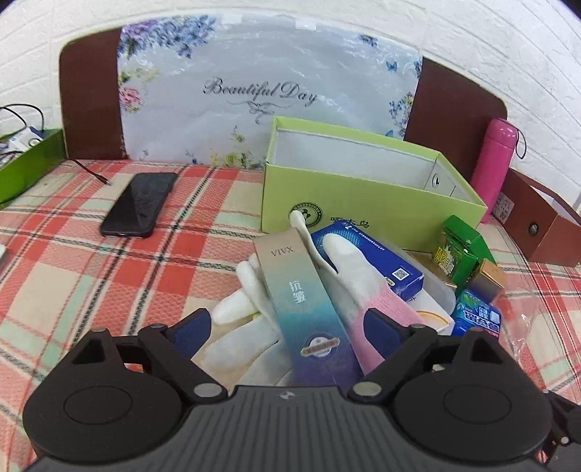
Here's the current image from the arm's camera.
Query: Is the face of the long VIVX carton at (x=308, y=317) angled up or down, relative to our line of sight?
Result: up
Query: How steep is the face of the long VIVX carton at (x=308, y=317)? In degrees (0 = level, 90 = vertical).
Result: 12°
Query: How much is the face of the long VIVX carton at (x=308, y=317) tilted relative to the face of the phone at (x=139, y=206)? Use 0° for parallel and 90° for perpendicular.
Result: 12°
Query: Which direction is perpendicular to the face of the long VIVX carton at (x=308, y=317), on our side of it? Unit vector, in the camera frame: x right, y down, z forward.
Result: [-0.02, -0.68, -0.73]
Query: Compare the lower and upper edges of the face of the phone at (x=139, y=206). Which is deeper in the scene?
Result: upper
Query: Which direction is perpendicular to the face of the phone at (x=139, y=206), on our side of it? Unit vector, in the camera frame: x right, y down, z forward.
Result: [0.15, -0.75, -0.64]
